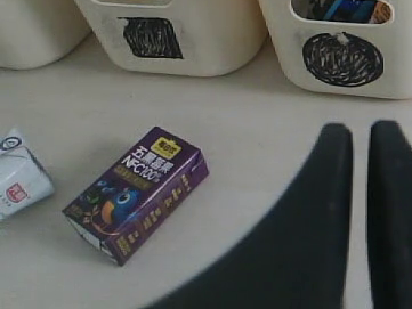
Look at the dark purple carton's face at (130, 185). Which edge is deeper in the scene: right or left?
The left edge
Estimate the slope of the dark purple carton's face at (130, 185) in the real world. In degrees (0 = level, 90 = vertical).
4°
